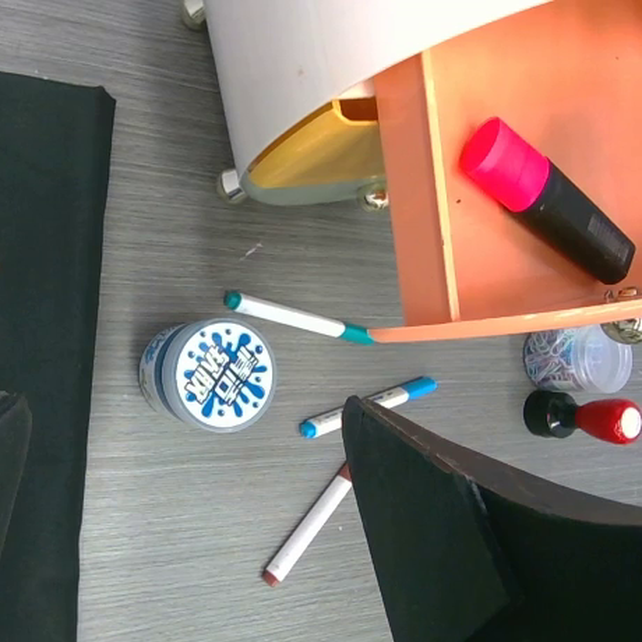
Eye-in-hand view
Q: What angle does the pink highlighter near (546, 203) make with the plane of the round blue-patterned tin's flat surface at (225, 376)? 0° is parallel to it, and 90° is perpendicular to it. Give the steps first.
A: Ends: right (630, 274); left (469, 137)
Axis, left to right (right, down, forward): [0.73, 0.41, 0.55]
Other normal: [0.55, -0.06, -0.83]
Result: 5°
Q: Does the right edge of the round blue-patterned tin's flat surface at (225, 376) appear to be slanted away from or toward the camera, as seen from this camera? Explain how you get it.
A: Normal (right, down, forward): [0.55, -0.06, -0.83]
Result: away from the camera
